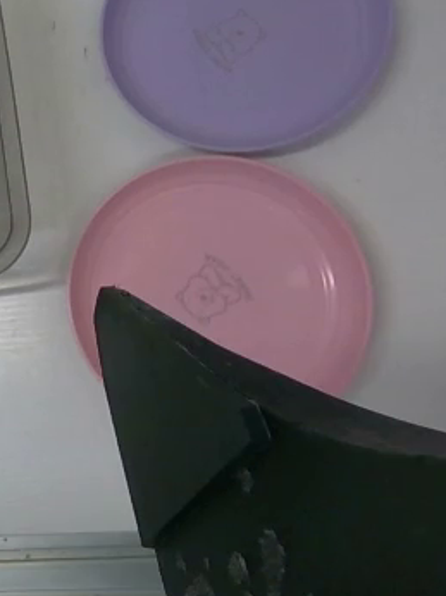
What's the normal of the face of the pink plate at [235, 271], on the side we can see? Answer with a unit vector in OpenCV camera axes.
(0.08, -0.05, -1.00)
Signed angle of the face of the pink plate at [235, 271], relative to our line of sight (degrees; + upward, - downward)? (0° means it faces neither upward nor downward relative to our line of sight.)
5
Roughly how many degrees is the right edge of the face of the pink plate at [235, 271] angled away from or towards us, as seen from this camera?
5° away from us.
